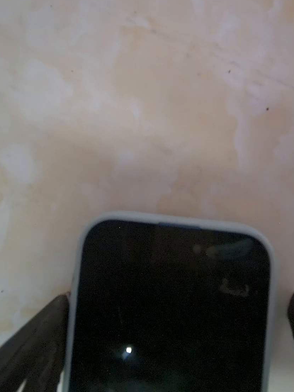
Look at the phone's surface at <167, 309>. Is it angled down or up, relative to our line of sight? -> down
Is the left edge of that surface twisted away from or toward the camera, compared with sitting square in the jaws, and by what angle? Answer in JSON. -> {"direction": "away", "degrees": 1}
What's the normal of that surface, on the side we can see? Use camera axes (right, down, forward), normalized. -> [-0.14, 0.08, -0.99]
